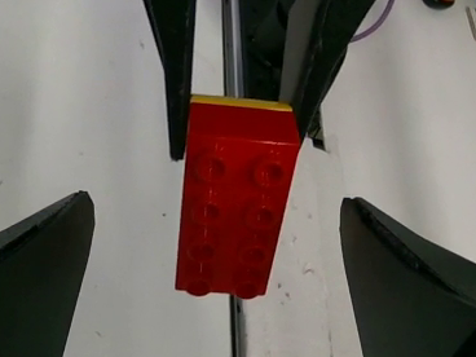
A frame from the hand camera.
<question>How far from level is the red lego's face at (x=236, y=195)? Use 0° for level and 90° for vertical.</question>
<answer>60°</answer>
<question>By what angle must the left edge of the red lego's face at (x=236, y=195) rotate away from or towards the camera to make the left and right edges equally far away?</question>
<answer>Turn it 3° away from the camera</answer>
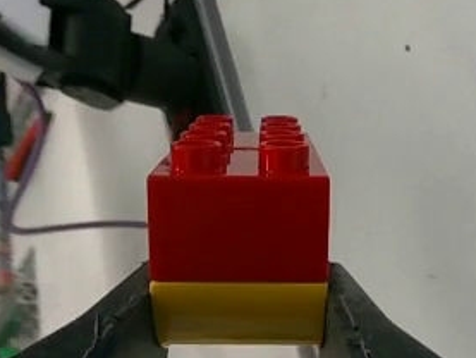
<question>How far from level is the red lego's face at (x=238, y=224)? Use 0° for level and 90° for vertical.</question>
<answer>59°</answer>
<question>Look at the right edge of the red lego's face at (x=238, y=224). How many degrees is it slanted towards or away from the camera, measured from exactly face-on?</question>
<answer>2° towards</answer>
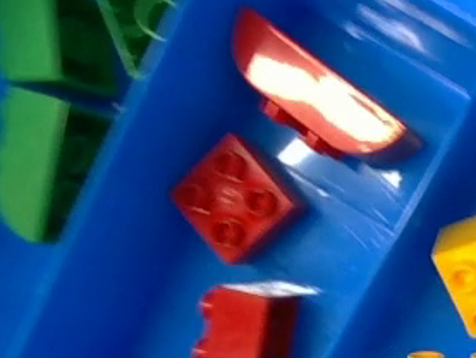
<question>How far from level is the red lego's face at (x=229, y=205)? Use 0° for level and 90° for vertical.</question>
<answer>2°</answer>
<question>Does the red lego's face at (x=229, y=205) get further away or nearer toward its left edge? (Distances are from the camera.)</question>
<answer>Further away</answer>
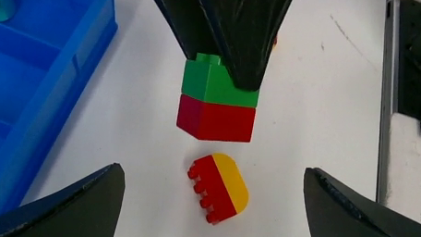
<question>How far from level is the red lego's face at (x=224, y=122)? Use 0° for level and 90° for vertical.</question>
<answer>35°</answer>
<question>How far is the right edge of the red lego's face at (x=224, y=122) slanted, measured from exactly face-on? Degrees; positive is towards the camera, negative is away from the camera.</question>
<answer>-21</answer>
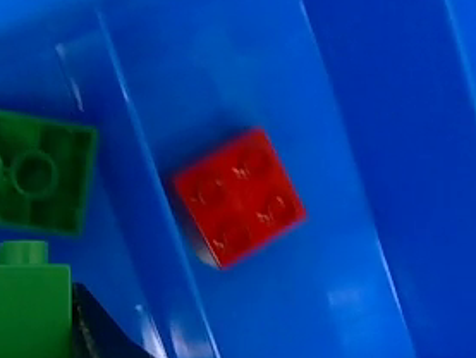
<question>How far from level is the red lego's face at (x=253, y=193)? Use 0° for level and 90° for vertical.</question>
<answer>4°</answer>
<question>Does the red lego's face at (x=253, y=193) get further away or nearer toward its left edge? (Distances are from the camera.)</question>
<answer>Nearer</answer>
